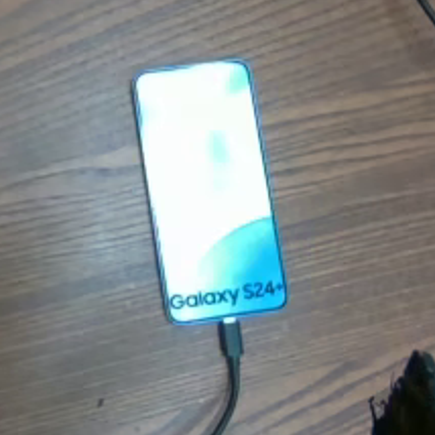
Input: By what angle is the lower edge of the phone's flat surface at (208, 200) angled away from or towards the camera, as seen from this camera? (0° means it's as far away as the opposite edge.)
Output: 5° towards.
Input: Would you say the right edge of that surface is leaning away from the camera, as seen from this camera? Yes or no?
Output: Yes.
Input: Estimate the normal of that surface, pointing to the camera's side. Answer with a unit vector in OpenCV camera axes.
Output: (0.22, -0.06, -0.97)
